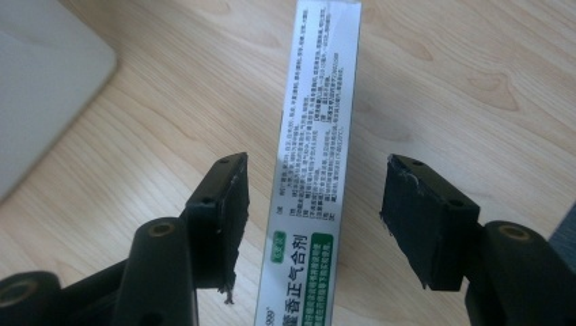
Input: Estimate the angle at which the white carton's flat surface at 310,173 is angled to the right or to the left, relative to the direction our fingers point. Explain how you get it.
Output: Normal (right, down, forward): x=-0.07, y=-0.15, z=-0.99
Fingers: x=-0.01, y=-0.31, z=0.95
Result: left by 5 degrees
